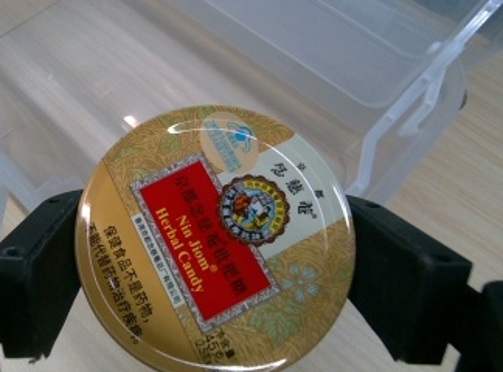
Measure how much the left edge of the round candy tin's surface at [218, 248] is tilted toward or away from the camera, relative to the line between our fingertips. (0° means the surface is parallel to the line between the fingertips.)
away by 2°

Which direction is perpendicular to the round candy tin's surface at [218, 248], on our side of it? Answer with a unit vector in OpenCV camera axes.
x=0.19, y=-0.28, z=-0.94

